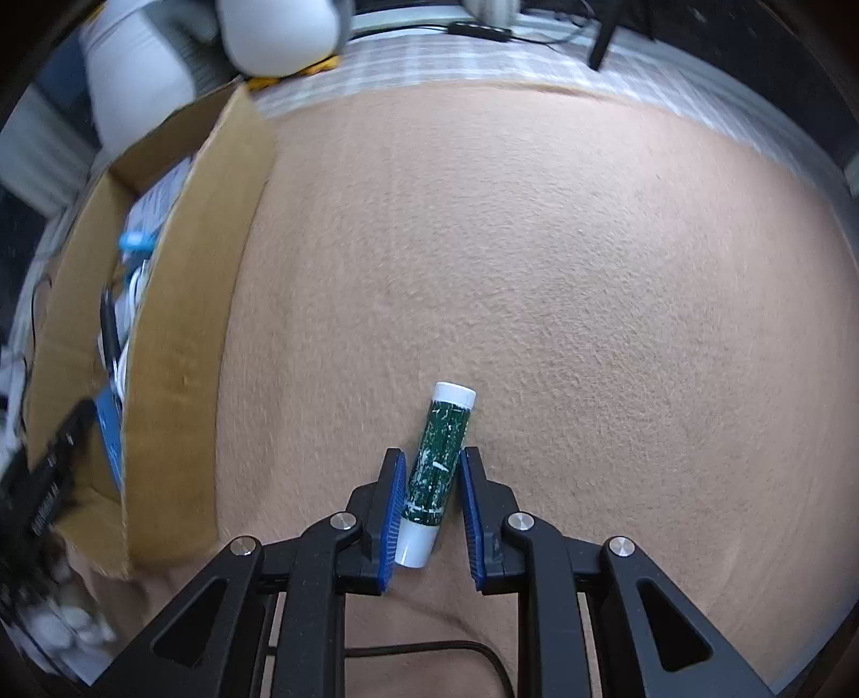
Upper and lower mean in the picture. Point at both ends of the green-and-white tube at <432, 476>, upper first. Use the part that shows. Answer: <454, 384> and <409, 567>
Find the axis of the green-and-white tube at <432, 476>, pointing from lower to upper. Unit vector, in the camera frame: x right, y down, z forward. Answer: [0.24, -0.94, 0.24]
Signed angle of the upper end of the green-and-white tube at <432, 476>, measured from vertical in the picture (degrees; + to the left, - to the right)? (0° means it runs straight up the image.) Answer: -14
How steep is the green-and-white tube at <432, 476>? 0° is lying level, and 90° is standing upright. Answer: 1°.
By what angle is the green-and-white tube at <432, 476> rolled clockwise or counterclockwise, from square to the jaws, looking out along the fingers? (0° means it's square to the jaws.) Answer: CW by 15°.
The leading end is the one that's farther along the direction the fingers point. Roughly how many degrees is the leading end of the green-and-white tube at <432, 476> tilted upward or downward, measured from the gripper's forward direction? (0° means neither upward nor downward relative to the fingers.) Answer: Up by 65°.
